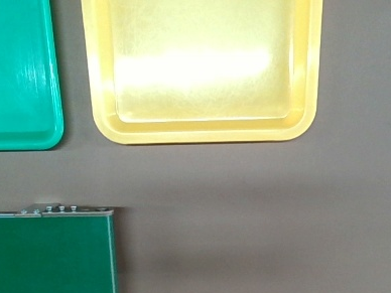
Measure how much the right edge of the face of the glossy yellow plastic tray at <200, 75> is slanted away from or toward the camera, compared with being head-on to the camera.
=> 0°
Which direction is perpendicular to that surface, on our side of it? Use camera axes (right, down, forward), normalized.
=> [-0.02, 0.06, -1.00]
